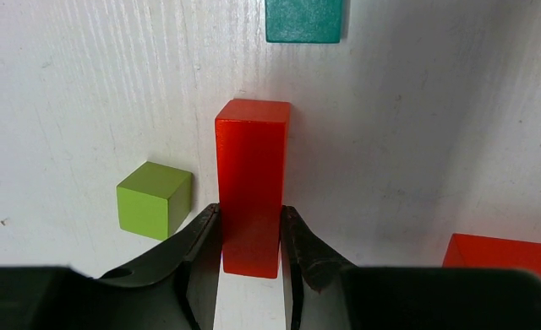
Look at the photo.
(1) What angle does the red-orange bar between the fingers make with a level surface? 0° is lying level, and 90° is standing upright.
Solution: 0 degrees
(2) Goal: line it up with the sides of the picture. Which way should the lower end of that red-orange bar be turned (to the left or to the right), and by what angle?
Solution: Turn it 1 degree right
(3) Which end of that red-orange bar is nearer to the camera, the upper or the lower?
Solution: Upper
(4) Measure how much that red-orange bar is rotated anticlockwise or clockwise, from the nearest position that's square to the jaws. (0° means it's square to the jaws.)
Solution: 2 degrees clockwise
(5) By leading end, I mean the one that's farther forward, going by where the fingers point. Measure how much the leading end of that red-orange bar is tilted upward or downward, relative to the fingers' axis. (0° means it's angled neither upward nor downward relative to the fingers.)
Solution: 69 degrees up
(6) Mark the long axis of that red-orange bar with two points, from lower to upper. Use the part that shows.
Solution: (249, 277) and (252, 99)
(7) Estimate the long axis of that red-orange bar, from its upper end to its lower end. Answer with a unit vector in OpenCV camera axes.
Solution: x=-0.04, y=0.88, z=0.47
